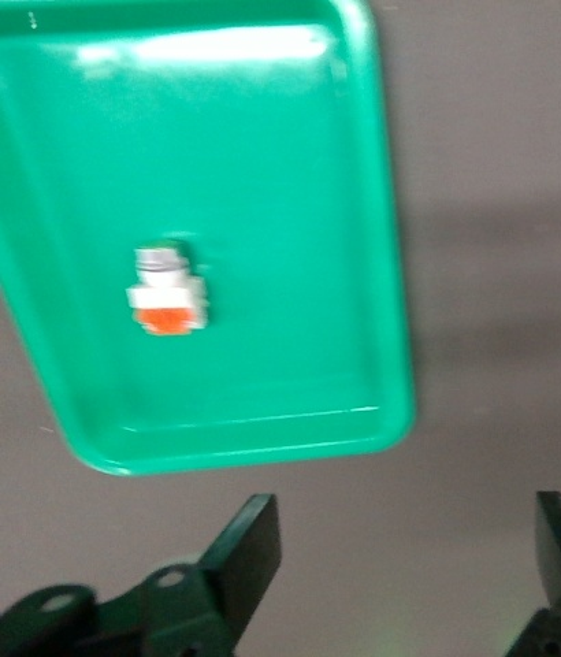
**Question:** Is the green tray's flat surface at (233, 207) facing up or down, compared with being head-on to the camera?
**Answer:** Down.

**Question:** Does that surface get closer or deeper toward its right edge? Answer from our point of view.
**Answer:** Closer.

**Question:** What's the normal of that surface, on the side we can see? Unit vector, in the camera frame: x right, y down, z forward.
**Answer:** (-0.20, 0.39, -0.90)

